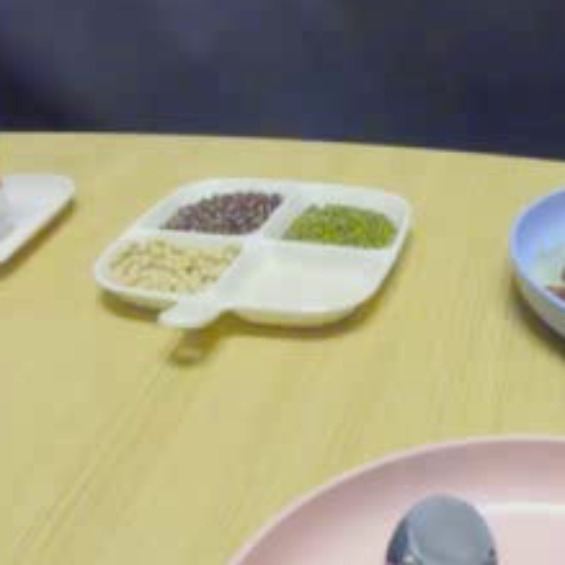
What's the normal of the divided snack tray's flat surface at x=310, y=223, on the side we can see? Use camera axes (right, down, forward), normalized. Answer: (-0.02, -0.85, -0.53)
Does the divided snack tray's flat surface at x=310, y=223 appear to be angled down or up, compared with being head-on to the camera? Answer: Up.
